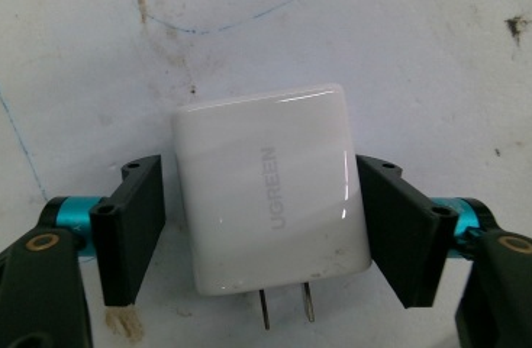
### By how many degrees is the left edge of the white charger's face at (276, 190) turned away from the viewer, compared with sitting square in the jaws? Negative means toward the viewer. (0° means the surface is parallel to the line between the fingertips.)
0

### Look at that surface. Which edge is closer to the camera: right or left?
Left

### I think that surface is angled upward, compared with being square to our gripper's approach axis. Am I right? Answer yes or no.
Yes

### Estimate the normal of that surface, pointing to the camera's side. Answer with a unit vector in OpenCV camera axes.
[0.11, -0.03, -0.99]

